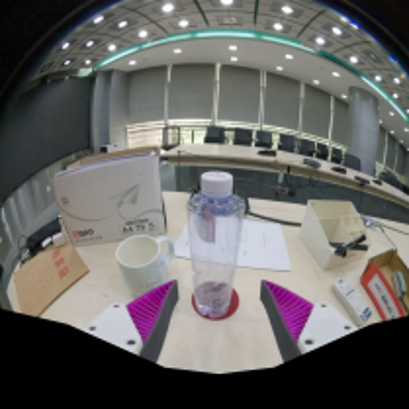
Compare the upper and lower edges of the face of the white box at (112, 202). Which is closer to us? upper
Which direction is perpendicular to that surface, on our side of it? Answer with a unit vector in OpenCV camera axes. x=0.27, y=0.47, z=-0.84
